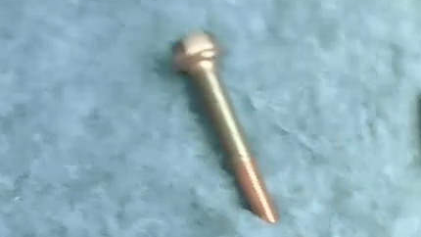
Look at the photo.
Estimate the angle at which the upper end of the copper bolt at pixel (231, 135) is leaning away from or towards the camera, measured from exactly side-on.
Towards by 7 degrees.

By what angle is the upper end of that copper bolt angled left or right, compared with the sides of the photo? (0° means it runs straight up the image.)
Left by 23 degrees.

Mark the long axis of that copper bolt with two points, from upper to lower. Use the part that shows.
(188, 34) and (269, 224)

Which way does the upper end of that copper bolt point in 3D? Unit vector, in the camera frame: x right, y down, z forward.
(-0.38, -0.92, -0.06)

